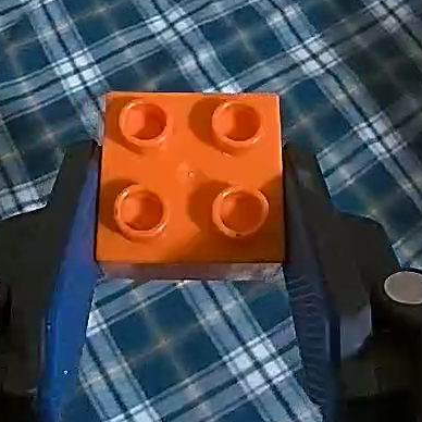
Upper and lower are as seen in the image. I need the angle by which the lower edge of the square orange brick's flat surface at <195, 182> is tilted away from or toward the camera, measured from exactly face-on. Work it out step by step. Normal (right, down, forward): x=0.01, y=-0.26, z=-0.97
Result: Toward the camera by 17°.
